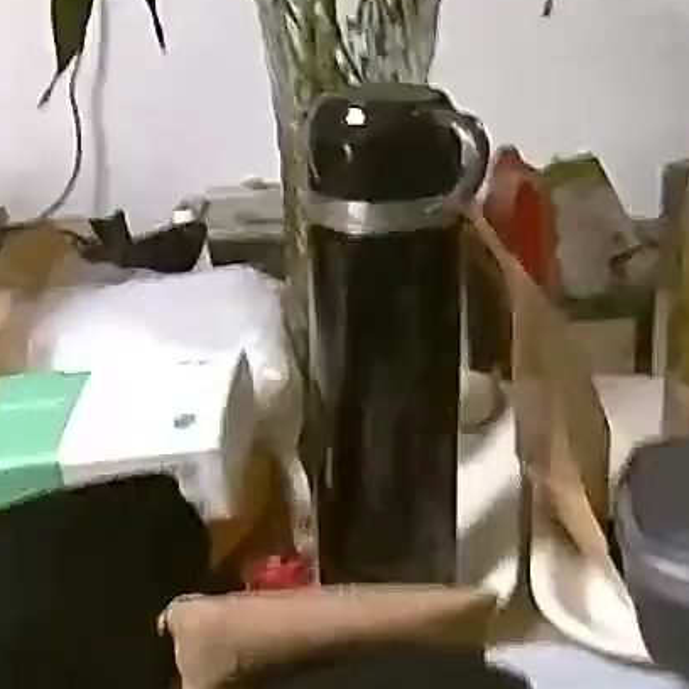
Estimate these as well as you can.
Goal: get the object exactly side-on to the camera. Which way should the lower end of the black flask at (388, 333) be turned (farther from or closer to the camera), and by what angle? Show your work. Ends: lower (378, 583); upper (399, 86)
Axis, upper to lower (right, down, forward): (-0.02, 0.92, 0.39)
Result: Turn it closer to the camera by 23°.
